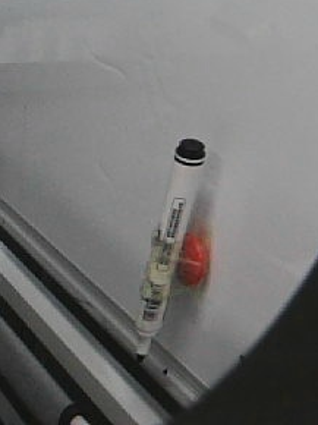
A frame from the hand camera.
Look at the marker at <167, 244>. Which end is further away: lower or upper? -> Lower
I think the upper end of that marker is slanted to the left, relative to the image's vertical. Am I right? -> No
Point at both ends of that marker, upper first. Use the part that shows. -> <194, 139> and <138, 359>
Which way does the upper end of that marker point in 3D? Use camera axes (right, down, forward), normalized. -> (0.16, -0.80, -0.58)
